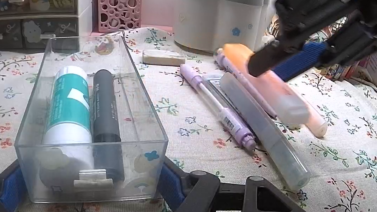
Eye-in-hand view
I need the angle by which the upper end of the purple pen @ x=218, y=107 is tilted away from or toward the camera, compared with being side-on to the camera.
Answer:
46 degrees away
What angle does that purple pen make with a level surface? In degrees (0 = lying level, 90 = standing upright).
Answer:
2 degrees
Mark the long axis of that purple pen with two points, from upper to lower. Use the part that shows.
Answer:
x=180, y=66 and x=253, y=150
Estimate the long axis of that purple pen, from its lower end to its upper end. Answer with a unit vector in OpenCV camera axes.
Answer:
(-0.40, -0.53, 0.75)
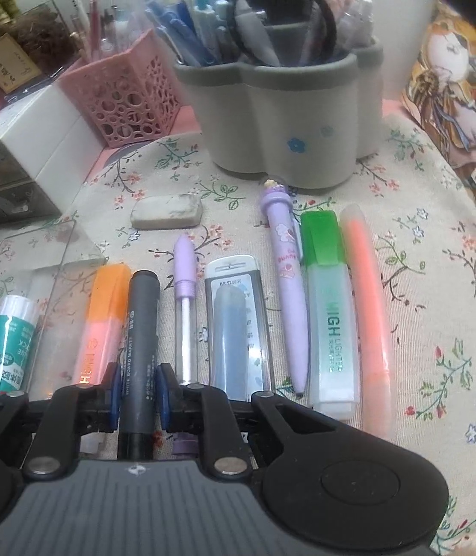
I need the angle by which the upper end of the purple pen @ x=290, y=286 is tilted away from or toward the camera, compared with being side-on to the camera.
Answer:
27 degrees away
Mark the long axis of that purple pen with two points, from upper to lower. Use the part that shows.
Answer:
x=271, y=180 and x=298, y=395
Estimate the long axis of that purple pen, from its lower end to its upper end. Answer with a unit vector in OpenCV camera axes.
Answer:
(-0.06, -0.89, 0.45)
